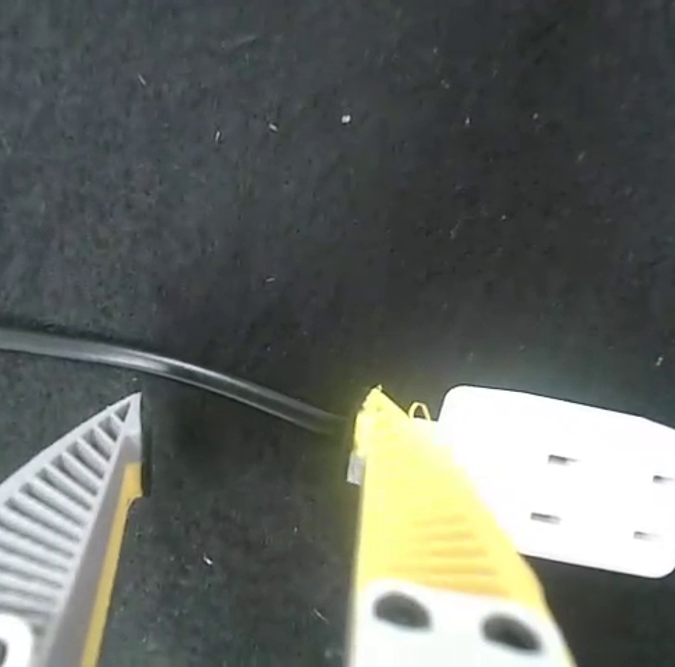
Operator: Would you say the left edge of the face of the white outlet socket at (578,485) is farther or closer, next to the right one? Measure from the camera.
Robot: closer
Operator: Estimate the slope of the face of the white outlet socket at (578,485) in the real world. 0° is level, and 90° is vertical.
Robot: 4 degrees
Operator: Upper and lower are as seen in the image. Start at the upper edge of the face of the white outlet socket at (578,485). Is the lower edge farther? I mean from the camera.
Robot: yes
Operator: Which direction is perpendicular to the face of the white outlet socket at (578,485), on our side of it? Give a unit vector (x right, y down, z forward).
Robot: [0.18, 0.10, -0.98]
